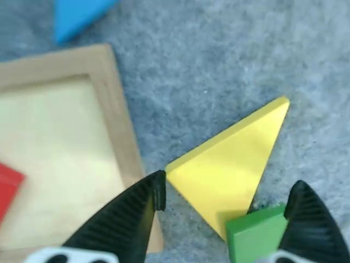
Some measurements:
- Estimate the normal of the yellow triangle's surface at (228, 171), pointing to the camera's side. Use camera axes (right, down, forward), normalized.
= [0.01, 0.44, -0.90]
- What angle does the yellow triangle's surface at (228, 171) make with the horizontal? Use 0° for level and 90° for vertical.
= 4°
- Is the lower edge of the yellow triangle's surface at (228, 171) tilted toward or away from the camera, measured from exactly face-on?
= away
